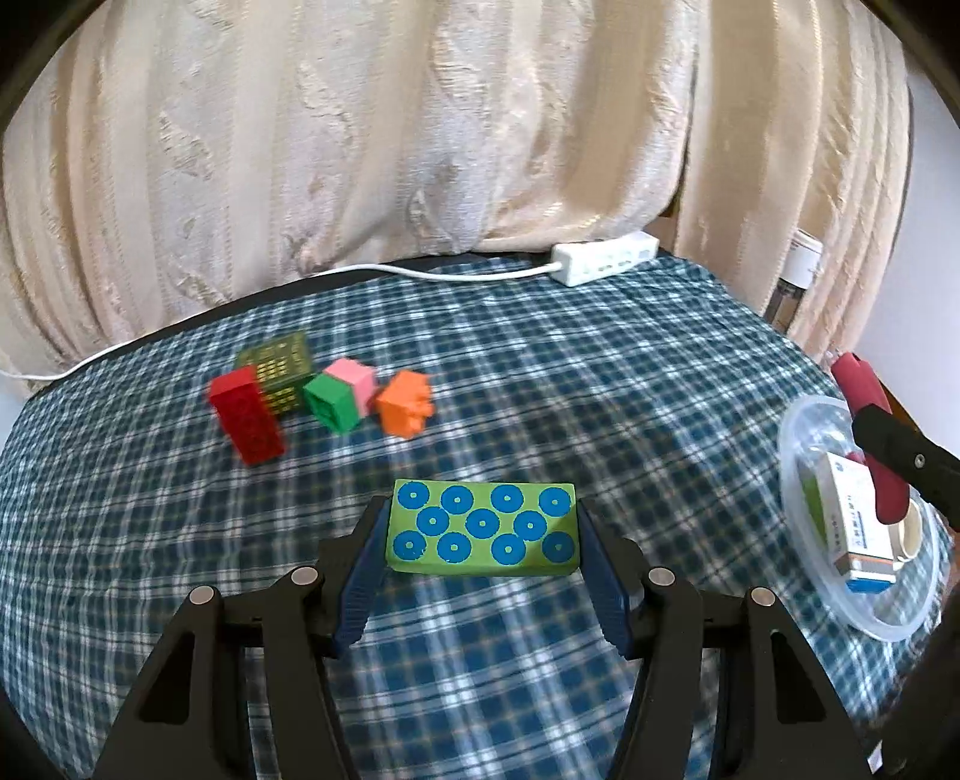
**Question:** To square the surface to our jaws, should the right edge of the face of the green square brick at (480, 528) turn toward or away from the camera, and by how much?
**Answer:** 0°.

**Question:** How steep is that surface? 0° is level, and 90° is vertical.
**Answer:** 11°.

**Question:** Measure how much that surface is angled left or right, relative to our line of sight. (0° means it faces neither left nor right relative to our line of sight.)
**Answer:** Right by 1°.

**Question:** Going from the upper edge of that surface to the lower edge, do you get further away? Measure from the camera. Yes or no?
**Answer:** No.

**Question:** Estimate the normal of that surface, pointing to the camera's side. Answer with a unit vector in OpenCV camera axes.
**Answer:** x=0.02, y=-0.61, z=-0.80

